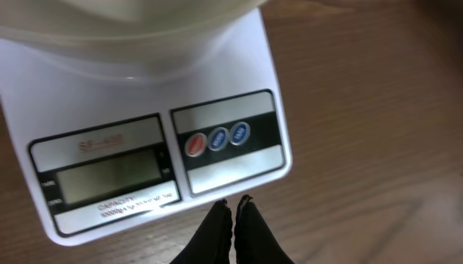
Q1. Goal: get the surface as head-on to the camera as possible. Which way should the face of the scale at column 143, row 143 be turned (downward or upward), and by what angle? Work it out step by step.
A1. Normal (right, down, forward): x=0.27, y=0.07, z=-0.96
Result: turn it up by 7°

